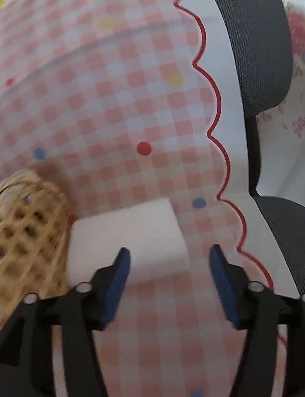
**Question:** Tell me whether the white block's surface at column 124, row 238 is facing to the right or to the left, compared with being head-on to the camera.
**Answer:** left

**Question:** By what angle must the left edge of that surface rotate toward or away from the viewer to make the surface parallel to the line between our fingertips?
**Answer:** turn it toward the viewer by 7°

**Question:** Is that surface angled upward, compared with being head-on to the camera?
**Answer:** yes

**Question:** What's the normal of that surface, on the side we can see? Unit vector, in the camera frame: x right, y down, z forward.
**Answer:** [-0.18, -0.72, -0.68]

